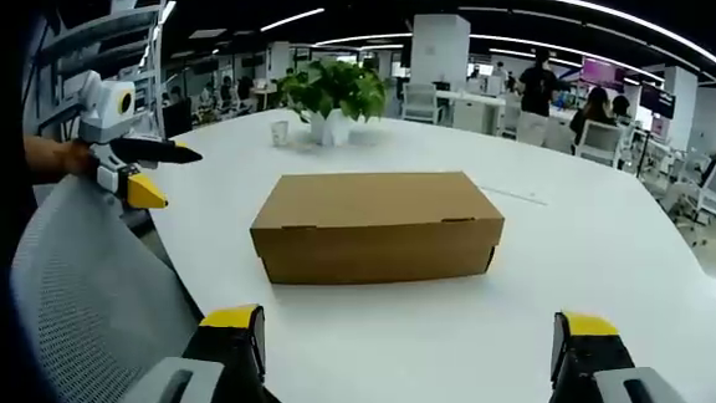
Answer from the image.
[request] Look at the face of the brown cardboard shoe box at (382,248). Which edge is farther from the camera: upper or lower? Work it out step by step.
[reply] Normal (right, down, forward): (-0.01, 0.49, -0.87)
Result: Lower.
